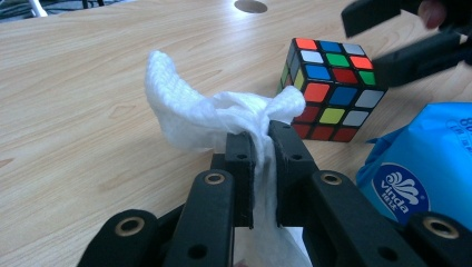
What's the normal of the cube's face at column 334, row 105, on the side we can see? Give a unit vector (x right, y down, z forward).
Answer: x=0.00, y=0.74, z=-0.67
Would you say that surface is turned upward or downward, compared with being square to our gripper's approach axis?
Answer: Down
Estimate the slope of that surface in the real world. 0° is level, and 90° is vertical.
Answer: 89 degrees
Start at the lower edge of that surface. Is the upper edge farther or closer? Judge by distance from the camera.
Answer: Closer
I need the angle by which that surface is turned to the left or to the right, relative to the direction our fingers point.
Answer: 0 degrees
